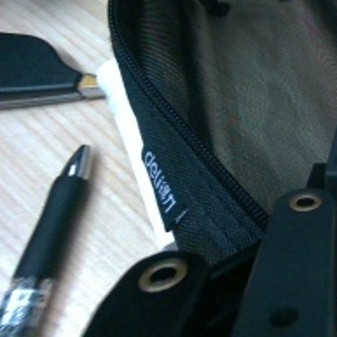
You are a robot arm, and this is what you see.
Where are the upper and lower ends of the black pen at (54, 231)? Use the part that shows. (84, 145) and (15, 335)
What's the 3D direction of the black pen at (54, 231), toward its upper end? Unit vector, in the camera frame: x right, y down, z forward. x=0.14, y=-0.89, z=0.44
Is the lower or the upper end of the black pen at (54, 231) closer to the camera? lower
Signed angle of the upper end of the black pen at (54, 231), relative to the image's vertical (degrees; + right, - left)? 20
